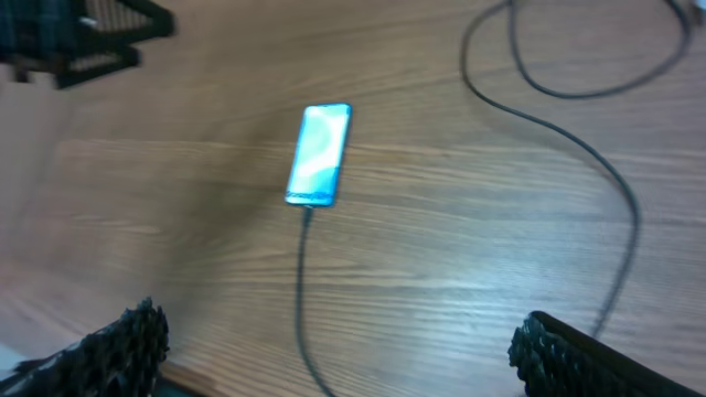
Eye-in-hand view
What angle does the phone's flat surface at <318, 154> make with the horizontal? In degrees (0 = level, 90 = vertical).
0 deg
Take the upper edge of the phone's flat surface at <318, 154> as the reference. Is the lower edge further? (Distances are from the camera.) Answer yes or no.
no
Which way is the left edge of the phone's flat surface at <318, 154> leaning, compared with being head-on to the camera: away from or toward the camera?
away
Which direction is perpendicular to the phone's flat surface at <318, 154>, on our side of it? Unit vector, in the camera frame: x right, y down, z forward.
x=-0.39, y=-0.32, z=-0.86
